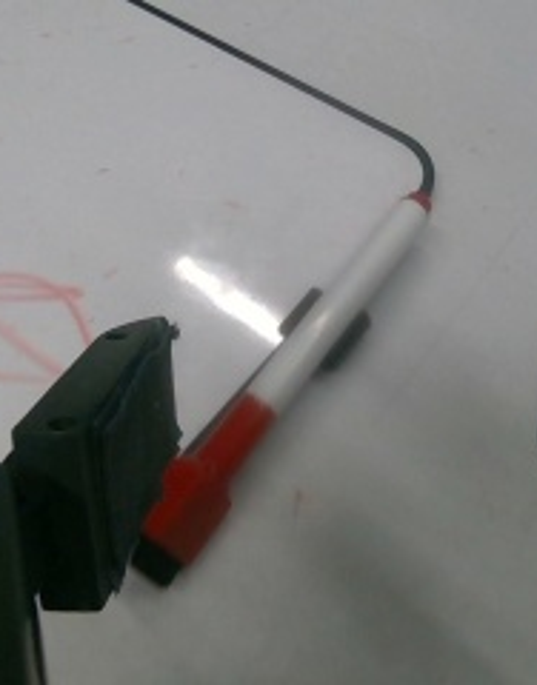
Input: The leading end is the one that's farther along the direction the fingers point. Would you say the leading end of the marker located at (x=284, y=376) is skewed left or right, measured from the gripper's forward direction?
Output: right
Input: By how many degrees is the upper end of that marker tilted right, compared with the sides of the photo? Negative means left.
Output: 38
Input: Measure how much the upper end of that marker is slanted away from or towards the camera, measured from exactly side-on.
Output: away by 25°
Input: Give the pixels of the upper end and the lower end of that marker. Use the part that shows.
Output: (x=425, y=193) and (x=137, y=567)
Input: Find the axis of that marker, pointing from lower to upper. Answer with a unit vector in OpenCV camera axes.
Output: (0.58, -0.71, 0.40)
